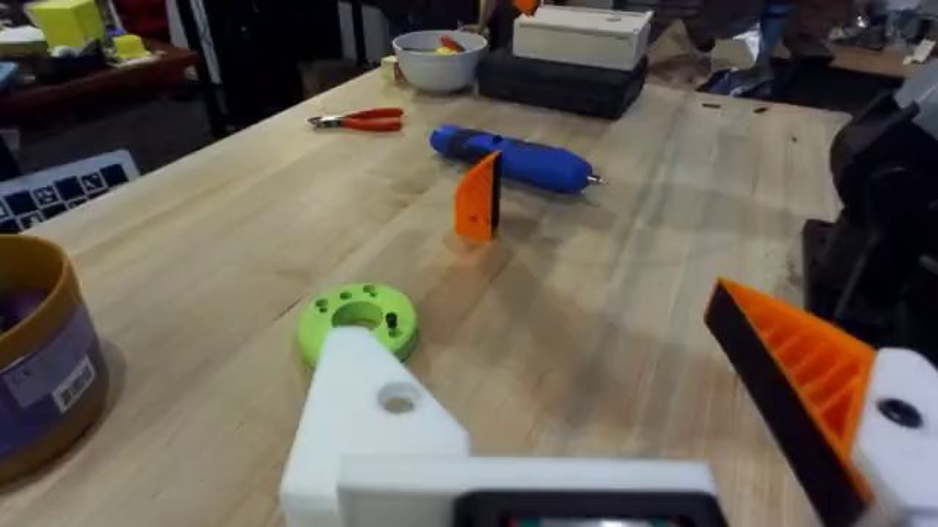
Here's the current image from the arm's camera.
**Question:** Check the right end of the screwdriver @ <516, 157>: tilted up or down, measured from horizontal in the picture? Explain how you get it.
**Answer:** Ends: right <602, 183>; left <431, 132>
Result: Down.

